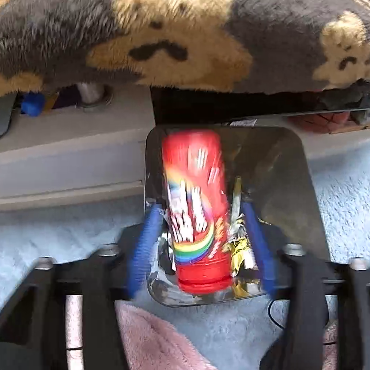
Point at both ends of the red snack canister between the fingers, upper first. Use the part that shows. (192, 130) and (204, 293)
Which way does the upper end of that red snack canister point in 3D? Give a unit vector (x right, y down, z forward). [-0.07, -1.00, -0.06]
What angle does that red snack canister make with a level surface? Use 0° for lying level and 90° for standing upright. 23 degrees
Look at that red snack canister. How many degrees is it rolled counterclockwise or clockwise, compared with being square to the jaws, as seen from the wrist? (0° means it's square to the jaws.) counterclockwise by 4 degrees
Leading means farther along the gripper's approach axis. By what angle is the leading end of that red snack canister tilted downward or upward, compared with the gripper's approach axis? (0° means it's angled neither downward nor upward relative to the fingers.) upward by 69 degrees
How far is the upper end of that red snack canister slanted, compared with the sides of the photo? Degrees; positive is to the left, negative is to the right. 4
